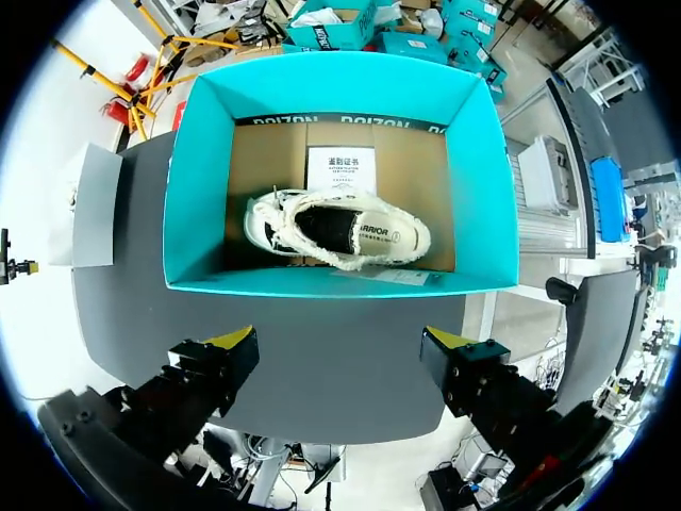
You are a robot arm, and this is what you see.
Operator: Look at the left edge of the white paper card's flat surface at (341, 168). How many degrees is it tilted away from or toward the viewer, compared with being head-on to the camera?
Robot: Away by 1 degree.
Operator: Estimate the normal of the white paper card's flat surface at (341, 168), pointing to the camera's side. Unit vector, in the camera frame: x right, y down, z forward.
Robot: (-0.01, 0.04, -1.00)
